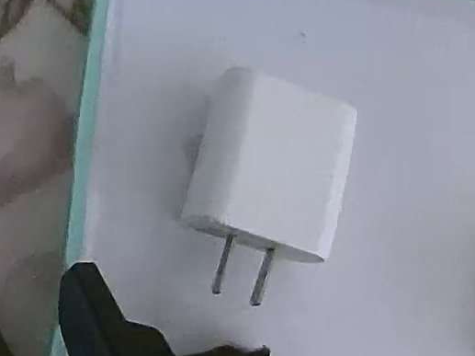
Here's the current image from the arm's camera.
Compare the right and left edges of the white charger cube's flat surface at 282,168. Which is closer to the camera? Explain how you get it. Normal (right, down, forward): (0.31, -0.14, -0.94)
Result: Left.
